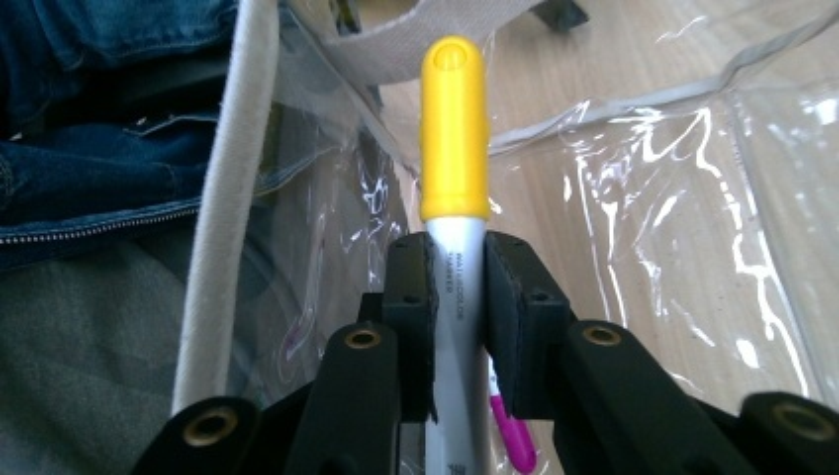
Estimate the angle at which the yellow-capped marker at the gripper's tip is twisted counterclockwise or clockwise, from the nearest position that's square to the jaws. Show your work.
Ends: upper (454,36); lower (453,219)
Axis, lower to upper (right, down, forward): (0.01, -1.00, 0.08)
Fingers: (-0.01, -0.29, 0.96)
Result: 0 degrees
